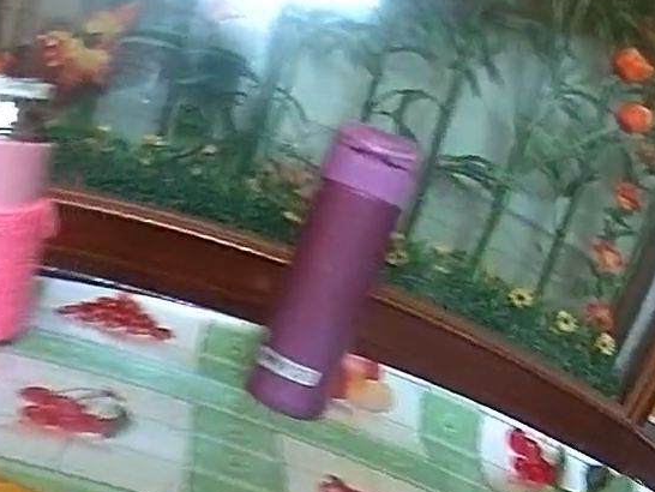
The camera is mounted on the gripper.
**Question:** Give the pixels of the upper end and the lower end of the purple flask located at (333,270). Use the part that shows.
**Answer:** (380,129) and (281,412)

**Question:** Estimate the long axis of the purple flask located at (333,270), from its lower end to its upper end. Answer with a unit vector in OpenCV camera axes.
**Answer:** x=0.34, y=-0.93, z=-0.12

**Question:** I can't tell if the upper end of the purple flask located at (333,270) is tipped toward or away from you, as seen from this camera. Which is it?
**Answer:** toward

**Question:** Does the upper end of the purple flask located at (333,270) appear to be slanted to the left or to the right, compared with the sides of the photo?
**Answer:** right

